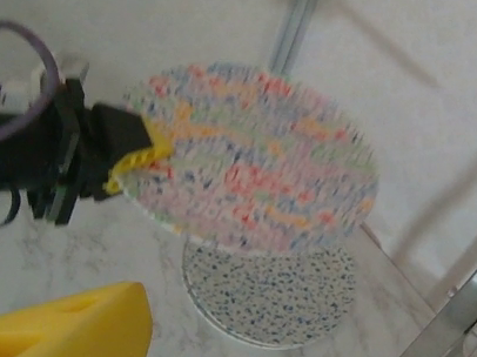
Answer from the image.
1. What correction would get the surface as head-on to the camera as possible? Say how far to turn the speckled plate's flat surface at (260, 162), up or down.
turn it 44 deg down
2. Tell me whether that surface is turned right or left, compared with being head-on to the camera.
right
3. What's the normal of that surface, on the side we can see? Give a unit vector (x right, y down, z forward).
(0.19, -0.66, -0.73)
